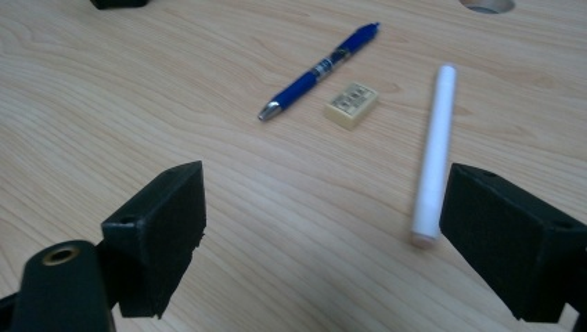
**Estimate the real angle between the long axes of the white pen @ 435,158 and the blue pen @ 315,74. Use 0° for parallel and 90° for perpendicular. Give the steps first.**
Ends: upper 450,64; lower 420,247
Axis, lower to upper (right, down, forward): (0.38, -0.75, 0.54)
Other ends: right 378,23; left 260,120
Other axis, left to right: (0.64, -0.64, 0.43)
Result: 18 degrees

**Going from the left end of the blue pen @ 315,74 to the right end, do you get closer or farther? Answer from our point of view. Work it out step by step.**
Ends: right 378,23; left 260,120
Axis, left to right (right, down, forward): (0.64, -0.64, 0.43)
Result: farther

